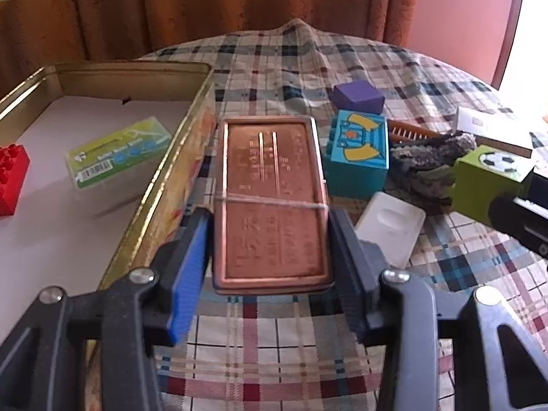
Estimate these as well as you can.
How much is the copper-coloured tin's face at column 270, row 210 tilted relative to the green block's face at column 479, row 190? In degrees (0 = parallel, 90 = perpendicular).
79°

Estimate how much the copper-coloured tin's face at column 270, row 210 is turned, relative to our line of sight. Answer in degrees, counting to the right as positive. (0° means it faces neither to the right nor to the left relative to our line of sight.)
4

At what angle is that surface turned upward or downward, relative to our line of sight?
Up by 22°

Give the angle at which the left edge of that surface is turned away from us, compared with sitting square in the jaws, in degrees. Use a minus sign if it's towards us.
-3

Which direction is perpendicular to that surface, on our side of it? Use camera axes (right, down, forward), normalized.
x=0.08, y=-0.38, z=-0.92

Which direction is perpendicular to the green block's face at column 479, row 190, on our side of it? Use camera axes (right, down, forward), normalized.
x=-0.83, y=0.34, z=-0.43

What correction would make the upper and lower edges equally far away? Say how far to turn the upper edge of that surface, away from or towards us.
Turn it away from us by 23°

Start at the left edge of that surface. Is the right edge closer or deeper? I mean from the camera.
Closer

